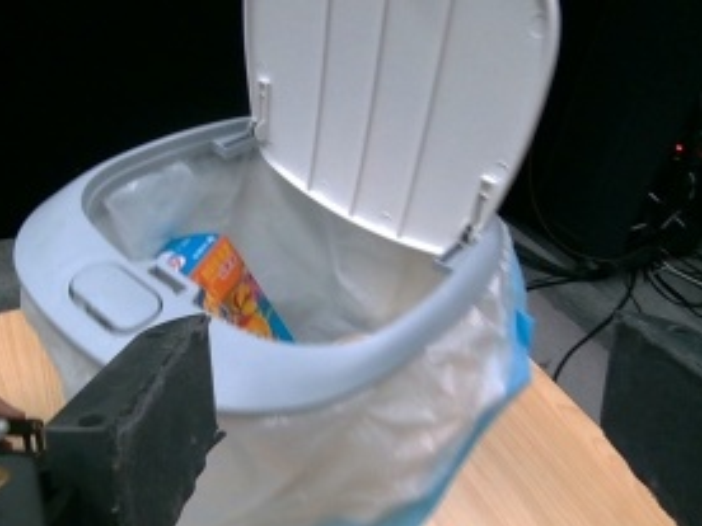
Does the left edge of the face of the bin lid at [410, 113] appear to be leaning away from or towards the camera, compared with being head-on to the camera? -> away from the camera
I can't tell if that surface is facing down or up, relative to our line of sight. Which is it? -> down
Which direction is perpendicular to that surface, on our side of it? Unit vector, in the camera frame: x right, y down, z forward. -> (-0.64, 0.39, -0.66)
